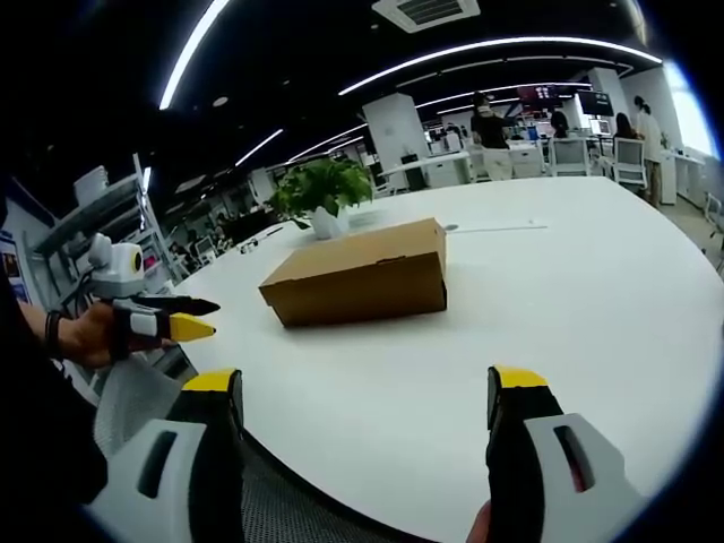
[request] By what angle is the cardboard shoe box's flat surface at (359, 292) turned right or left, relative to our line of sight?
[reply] Left by 17°
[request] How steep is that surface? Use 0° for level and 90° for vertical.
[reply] 88°
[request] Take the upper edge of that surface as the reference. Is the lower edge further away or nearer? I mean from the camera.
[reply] Further away
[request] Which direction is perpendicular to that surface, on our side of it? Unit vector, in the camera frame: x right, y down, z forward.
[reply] [-0.23, 0.51, -0.83]
